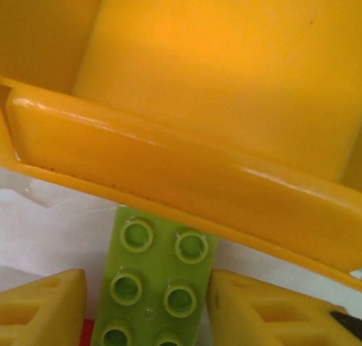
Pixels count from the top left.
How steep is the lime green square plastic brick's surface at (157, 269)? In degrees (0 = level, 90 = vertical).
6°
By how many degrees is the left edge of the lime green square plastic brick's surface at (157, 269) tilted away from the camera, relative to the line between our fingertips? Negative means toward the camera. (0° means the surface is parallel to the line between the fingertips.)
4
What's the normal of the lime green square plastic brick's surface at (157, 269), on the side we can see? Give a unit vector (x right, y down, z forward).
x=0.06, y=-0.04, z=-1.00
